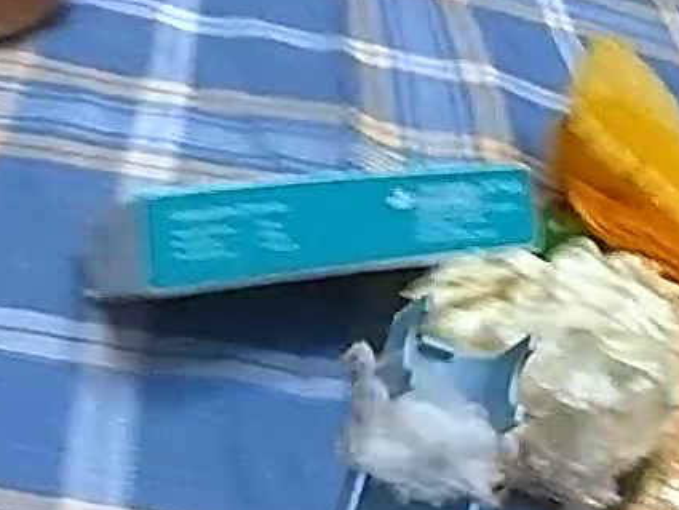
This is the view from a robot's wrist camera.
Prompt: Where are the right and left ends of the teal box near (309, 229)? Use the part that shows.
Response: (535, 208) and (83, 257)

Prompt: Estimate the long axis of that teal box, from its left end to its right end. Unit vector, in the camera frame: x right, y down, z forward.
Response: [0.90, -0.11, 0.43]

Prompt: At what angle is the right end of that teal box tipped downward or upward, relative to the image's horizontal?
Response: 6° up.

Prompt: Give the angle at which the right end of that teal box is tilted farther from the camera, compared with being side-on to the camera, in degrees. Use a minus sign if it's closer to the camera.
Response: 25

